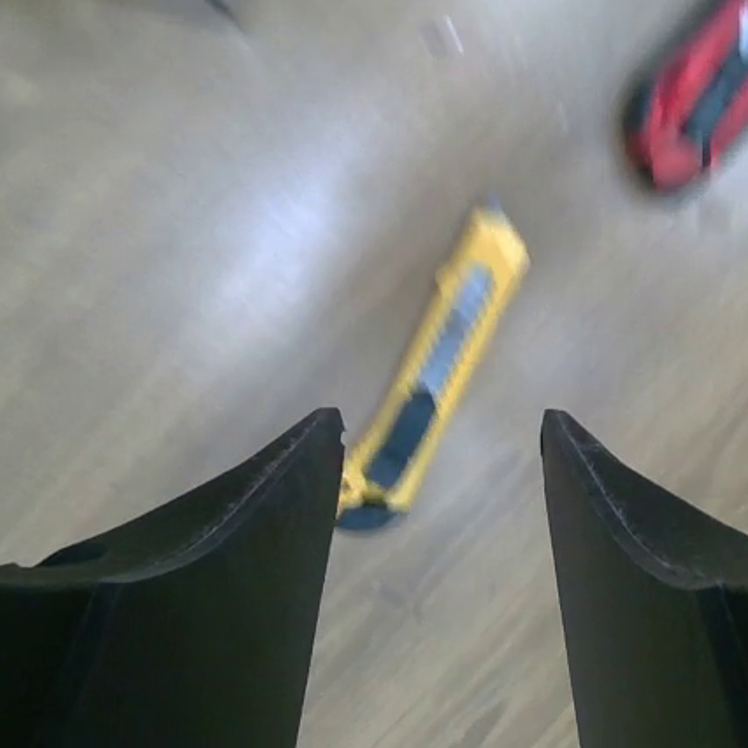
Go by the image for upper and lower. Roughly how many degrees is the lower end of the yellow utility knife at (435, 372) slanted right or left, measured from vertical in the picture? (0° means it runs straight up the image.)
26° left
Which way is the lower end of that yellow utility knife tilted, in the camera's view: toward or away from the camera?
away from the camera
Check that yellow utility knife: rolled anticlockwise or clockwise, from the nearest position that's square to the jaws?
clockwise
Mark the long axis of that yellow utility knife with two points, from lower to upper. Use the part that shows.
(355, 534) and (513, 215)
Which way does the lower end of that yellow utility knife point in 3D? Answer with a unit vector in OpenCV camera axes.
[-0.42, 0.88, 0.23]
